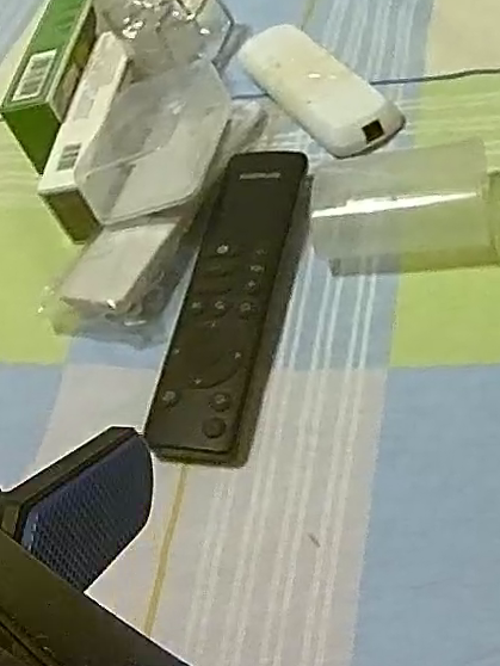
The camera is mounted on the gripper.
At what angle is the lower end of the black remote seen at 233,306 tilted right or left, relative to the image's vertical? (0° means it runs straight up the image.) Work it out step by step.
Ends: lower 189,465; upper 280,148
Result: 16 deg left
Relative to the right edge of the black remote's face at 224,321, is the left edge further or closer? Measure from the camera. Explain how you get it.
Normal (right, down, forward): (-0.30, -0.55, -0.78)
Result: further
